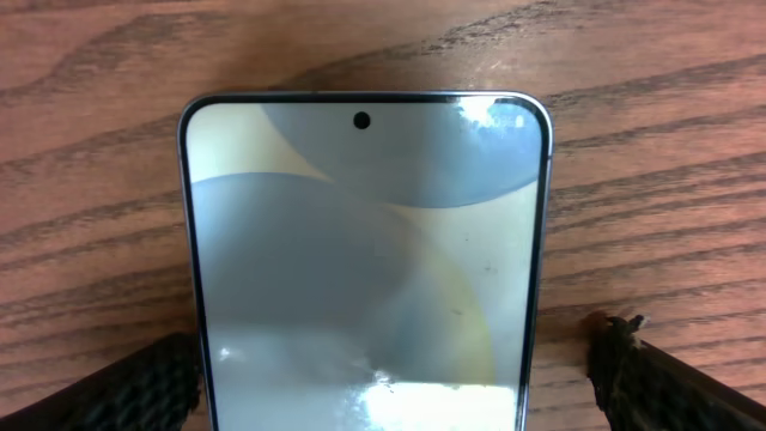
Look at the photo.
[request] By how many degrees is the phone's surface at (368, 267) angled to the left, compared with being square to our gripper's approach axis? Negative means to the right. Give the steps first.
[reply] Normal (right, down, forward): [-0.02, 0.23, -0.97]
Fingers: [0.01, -0.44, 0.90]
Result: 1
